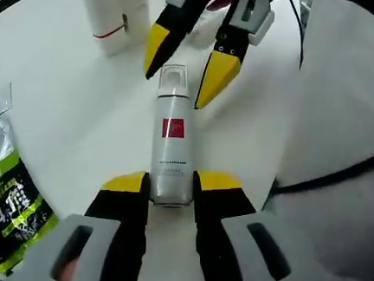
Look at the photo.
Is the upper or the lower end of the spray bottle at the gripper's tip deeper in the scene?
the upper end
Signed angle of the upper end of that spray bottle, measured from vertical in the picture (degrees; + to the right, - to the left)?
3
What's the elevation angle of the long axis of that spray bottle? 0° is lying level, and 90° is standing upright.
5°
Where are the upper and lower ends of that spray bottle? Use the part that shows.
[176, 64] and [169, 204]
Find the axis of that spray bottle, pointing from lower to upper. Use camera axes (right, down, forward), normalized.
x=0.01, y=-0.93, z=0.36
